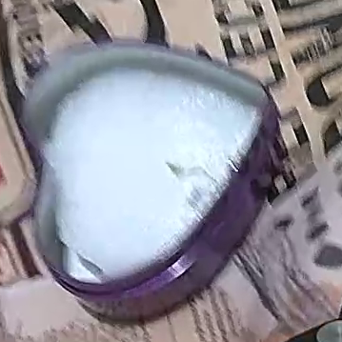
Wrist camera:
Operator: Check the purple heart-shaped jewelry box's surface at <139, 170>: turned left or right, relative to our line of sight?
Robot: left
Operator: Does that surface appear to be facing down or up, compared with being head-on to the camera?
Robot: up
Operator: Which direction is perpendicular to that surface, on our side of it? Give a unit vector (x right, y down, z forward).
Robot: [-0.27, -0.52, -0.81]
